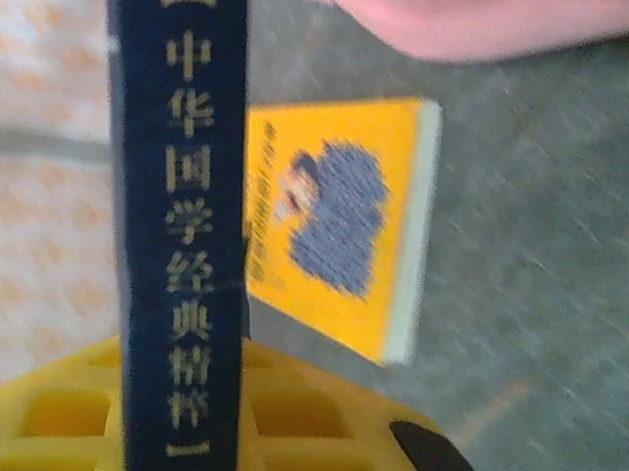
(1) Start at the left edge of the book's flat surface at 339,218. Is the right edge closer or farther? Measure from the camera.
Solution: closer
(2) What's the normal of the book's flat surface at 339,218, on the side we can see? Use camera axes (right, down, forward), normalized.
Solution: [-0.80, -0.07, -0.59]
